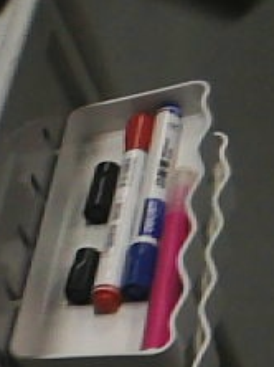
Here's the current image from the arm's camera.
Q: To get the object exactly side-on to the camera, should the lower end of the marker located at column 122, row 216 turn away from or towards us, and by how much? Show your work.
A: Ends: lower column 101, row 314; upper column 144, row 112
Axis, upper to lower (right, down, forward): x=-0.11, y=0.72, z=-0.68
Result: turn it away from us by 42°
